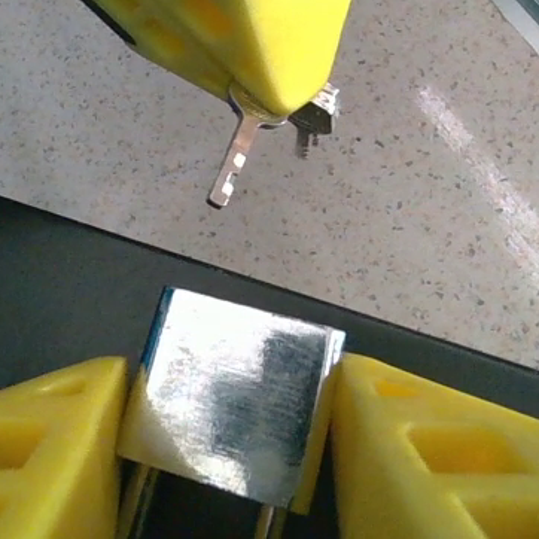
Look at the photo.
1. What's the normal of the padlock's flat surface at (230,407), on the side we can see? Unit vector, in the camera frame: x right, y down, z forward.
[0.00, -0.17, -0.99]
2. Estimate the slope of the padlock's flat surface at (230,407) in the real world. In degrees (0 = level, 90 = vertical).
4°
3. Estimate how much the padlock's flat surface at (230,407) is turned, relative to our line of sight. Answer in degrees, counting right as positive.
-4
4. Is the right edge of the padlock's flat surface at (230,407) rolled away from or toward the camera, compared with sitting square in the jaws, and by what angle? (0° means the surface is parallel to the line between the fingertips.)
toward by 4°
